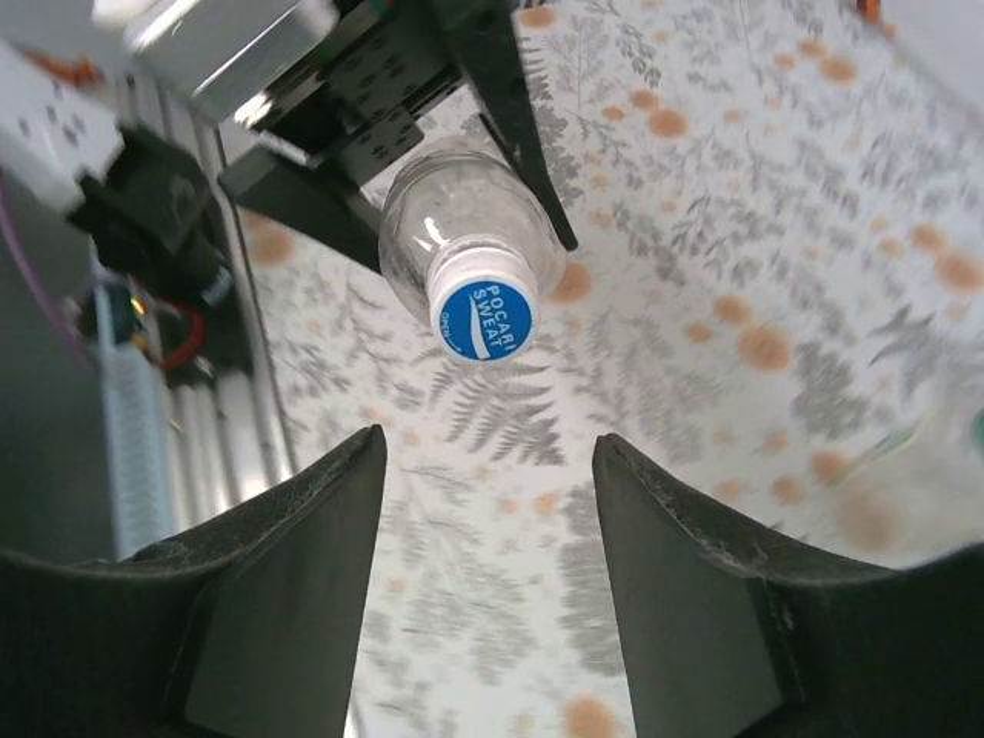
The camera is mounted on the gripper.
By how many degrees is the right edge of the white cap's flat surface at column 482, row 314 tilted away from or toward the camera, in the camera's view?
5 degrees away from the camera

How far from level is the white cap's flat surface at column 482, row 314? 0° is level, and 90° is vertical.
55 degrees

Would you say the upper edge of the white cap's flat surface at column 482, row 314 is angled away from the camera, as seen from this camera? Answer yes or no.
No

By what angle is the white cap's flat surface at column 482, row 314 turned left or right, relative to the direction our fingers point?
6 degrees right

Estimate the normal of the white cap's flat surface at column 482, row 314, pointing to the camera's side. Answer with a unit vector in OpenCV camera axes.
(0.09, 0.47, -0.88)

